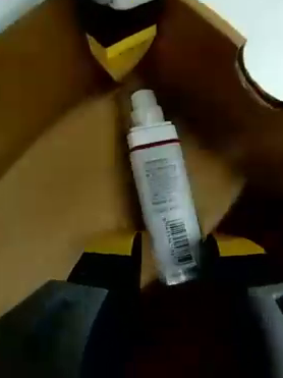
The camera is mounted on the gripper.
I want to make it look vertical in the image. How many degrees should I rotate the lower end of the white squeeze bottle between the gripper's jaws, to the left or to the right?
turn it 13 degrees to the left
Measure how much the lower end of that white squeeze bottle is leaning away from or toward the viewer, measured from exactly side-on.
4 degrees toward the viewer
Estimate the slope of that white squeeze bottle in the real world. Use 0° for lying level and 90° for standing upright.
5 degrees
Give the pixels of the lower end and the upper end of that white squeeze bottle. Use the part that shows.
(x=185, y=281) and (x=141, y=89)
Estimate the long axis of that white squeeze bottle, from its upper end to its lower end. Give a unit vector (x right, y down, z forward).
(0.20, 0.98, -0.07)
